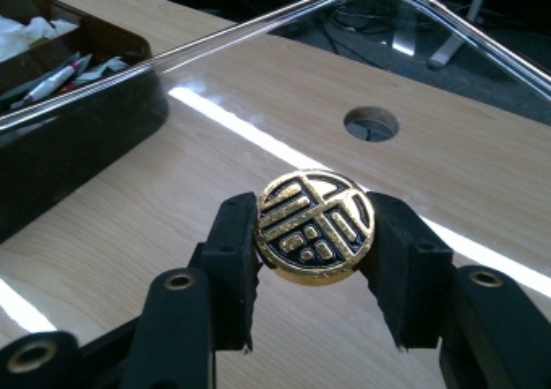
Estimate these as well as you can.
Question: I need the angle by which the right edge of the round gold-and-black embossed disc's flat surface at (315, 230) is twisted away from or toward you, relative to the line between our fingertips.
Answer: 9° toward

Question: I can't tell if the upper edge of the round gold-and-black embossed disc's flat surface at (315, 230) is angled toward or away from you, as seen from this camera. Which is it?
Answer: Away

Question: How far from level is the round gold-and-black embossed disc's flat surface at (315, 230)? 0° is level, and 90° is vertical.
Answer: 9°

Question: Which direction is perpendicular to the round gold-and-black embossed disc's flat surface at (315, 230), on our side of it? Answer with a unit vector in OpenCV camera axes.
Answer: x=-0.16, y=-0.55, z=-0.82

